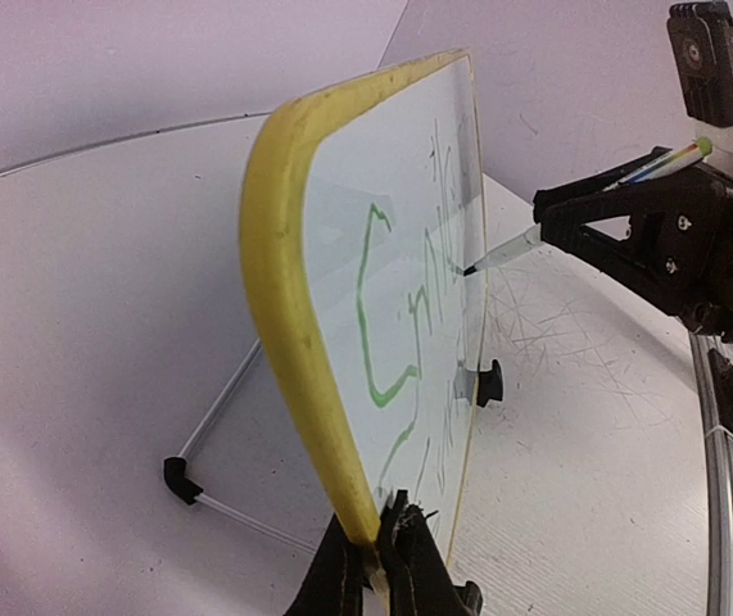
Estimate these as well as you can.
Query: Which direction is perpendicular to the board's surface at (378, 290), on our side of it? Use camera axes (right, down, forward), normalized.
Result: x=0.94, y=0.02, z=-0.33
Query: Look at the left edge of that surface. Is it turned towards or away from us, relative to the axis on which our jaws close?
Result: towards
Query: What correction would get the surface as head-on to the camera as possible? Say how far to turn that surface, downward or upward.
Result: turn it 1 deg up
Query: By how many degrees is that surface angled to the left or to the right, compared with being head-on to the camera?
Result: 72 deg right
